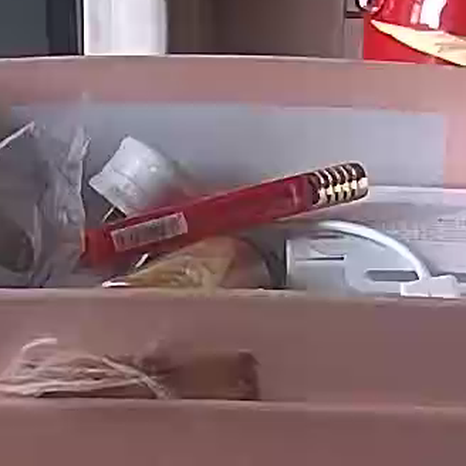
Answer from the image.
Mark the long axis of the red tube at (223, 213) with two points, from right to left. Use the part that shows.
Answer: (367, 179) and (81, 251)
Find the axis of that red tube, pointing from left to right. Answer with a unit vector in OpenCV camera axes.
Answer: x=0.90, y=-0.24, z=0.38
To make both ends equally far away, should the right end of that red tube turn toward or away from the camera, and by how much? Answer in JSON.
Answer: {"turn": "toward", "degrees": 22}
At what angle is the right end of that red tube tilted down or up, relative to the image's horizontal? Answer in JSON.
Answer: {"direction": "up", "degrees": 14}
